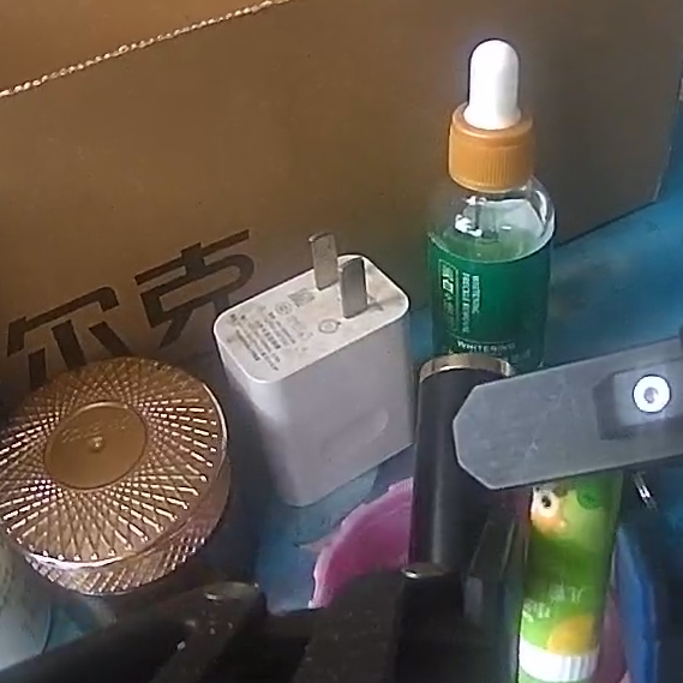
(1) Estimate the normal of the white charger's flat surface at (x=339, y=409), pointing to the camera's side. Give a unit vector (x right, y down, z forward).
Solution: x=0.50, y=0.55, z=-0.67
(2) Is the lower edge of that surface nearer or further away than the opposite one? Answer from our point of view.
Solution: further away
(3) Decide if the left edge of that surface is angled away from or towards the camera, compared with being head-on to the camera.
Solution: towards the camera
